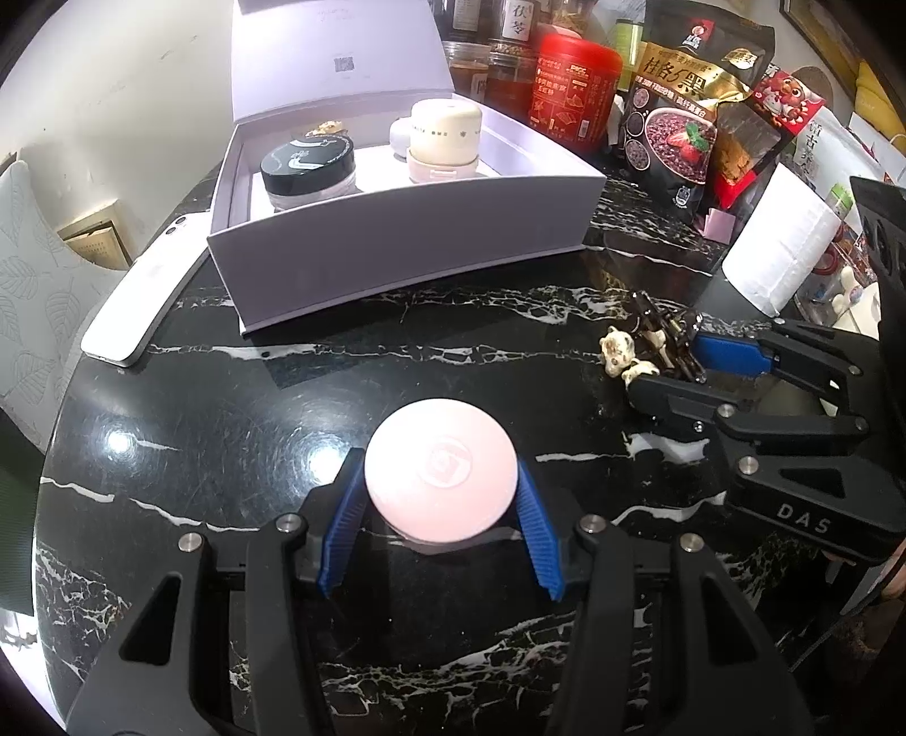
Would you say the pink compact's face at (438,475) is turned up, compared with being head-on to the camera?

yes

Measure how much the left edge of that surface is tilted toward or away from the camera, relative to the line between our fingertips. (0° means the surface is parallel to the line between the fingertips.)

3 degrees toward

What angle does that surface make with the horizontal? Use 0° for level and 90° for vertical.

1 degree

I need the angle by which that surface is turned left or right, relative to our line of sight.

3 degrees right

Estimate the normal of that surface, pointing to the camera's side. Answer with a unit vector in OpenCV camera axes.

(0.09, -0.56, -0.83)

